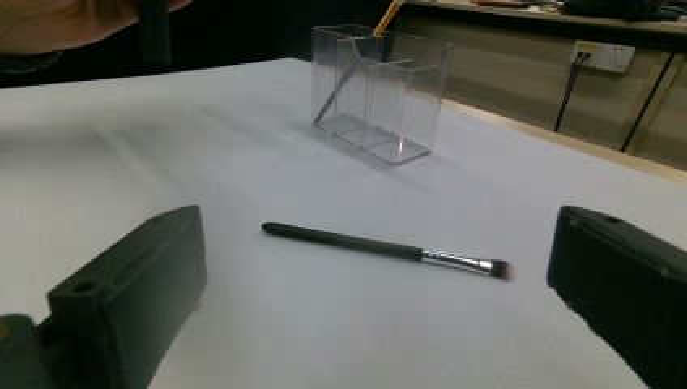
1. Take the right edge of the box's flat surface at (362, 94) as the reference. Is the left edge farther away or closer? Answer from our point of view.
Farther away
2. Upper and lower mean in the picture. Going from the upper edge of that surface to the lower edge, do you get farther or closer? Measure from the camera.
Farther
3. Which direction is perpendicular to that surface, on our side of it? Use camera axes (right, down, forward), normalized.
(-0.74, 0.32, -0.58)
